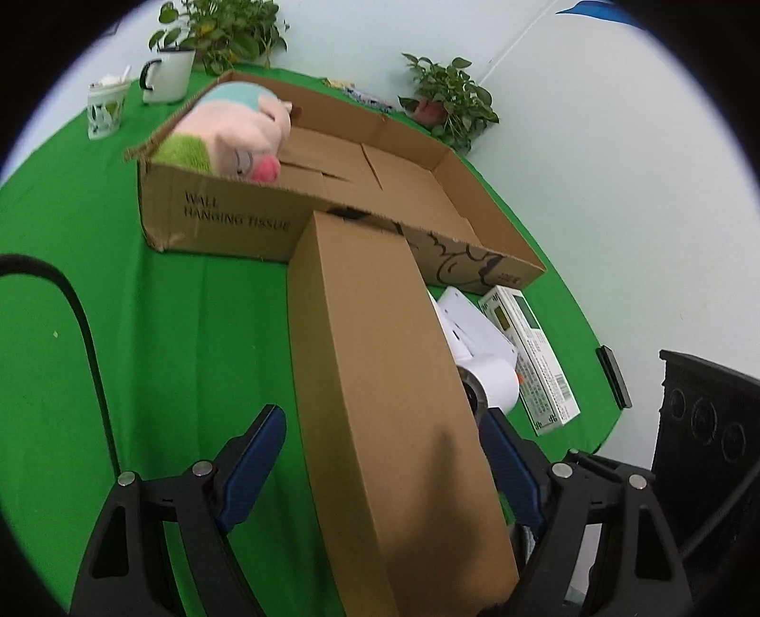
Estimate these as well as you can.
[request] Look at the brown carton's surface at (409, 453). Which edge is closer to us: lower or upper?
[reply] the lower edge
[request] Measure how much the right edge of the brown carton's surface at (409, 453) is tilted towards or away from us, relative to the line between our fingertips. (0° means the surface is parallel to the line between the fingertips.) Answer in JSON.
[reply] {"direction": "away", "degrees": 26}
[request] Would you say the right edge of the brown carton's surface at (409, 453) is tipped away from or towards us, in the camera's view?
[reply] away
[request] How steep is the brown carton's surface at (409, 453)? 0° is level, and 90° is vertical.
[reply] 2°
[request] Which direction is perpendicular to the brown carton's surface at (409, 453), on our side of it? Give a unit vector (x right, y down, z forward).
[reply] x=0.45, y=-0.59, z=-0.67
